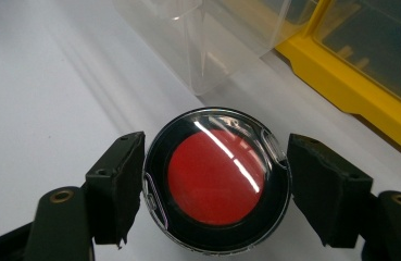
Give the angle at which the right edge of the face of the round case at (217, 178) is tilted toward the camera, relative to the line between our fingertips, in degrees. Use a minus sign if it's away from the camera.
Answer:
3
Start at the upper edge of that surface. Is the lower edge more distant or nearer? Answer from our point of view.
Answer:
nearer
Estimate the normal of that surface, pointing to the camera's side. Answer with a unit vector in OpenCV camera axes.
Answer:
(-0.01, -0.37, -0.93)
